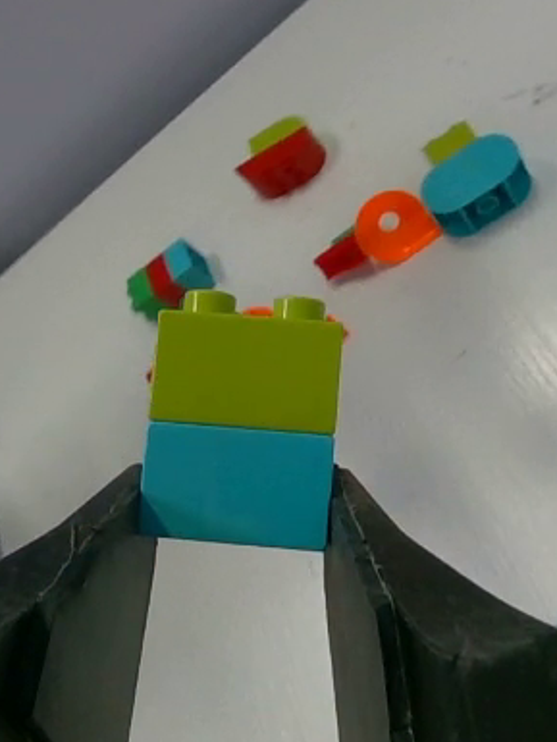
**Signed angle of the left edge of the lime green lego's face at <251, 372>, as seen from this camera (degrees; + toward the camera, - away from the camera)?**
-4

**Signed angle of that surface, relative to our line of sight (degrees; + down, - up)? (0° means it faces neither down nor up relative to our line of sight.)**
-8

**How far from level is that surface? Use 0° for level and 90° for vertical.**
33 degrees

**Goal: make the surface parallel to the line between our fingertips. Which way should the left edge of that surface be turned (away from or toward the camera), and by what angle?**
turn it toward the camera by 2 degrees

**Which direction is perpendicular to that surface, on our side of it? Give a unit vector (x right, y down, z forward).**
(-0.03, -0.13, -0.99)

